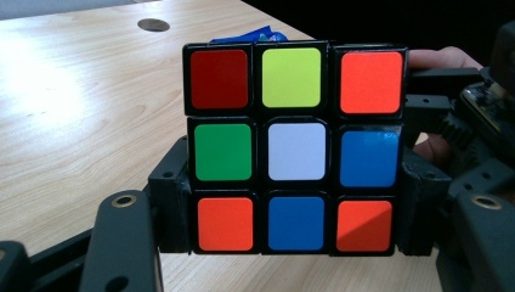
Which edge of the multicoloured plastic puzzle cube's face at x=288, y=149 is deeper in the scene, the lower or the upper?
Lower
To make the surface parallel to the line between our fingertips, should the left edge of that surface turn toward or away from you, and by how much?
Turn it toward me by 2°
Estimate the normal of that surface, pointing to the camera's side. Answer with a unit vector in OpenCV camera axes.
[-0.04, 0.15, -0.99]
